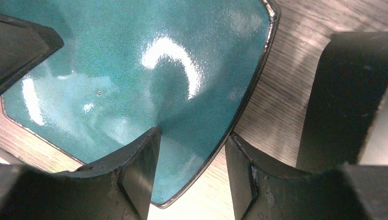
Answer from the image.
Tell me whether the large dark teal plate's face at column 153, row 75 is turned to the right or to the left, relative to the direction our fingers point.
Left.
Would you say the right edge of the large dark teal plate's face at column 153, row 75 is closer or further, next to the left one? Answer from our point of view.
Closer.
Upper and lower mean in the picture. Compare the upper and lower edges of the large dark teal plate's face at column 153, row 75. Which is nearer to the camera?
Upper.
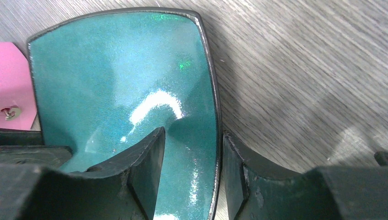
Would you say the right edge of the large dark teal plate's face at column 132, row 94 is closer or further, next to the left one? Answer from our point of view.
Closer.
